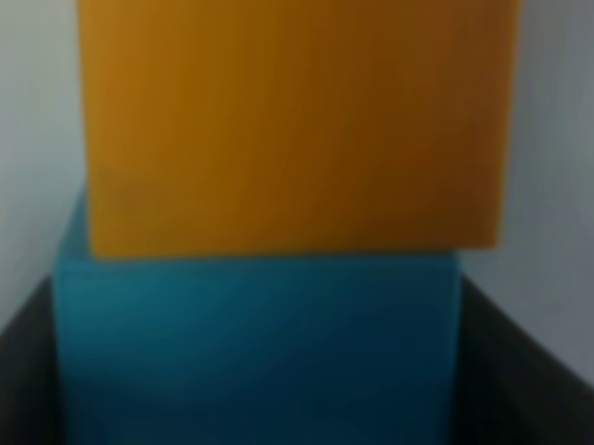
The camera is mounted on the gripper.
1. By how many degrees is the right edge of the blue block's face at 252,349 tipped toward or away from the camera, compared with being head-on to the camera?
3 deg away from the camera
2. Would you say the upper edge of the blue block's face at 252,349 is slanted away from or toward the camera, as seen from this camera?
toward the camera
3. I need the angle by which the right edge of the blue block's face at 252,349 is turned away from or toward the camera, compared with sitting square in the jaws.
0 deg
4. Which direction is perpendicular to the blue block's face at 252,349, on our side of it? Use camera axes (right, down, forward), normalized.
[0.10, 0.42, -0.90]
